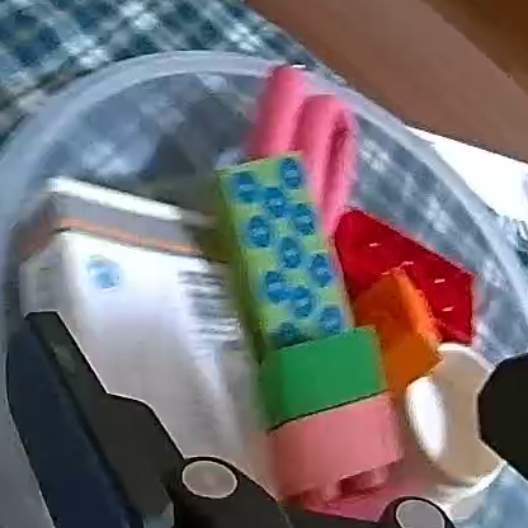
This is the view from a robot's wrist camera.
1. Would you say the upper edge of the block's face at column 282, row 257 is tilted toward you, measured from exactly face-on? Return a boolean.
false
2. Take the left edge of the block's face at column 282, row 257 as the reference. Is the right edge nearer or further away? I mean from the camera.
further away
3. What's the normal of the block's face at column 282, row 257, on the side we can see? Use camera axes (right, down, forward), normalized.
[0.44, -0.23, -0.87]
